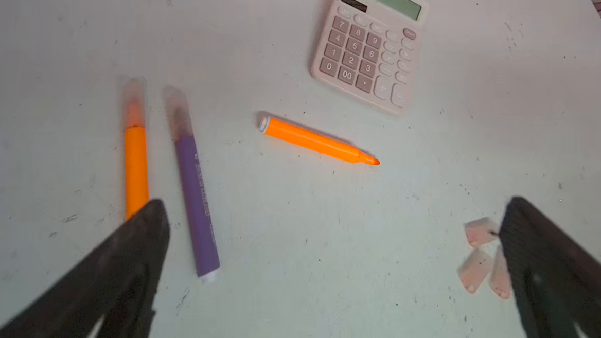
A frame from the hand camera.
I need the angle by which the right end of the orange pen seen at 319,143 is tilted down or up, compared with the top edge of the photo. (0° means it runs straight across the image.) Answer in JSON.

{"direction": "down", "degrees": 19}

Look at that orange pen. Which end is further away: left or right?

Right.

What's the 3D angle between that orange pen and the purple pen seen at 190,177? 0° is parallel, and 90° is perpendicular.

57 degrees.

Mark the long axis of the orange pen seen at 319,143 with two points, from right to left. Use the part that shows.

379,164 and 260,123

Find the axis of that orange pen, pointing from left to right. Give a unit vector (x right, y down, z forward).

[0.92, 0.27, 0.28]

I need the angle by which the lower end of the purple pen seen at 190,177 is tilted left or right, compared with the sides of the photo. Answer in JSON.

{"direction": "right", "degrees": 11}

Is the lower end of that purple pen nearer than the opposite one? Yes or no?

Yes.

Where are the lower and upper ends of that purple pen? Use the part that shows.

211,280 and 172,85

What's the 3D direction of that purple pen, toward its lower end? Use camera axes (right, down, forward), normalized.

[0.36, 0.92, -0.14]

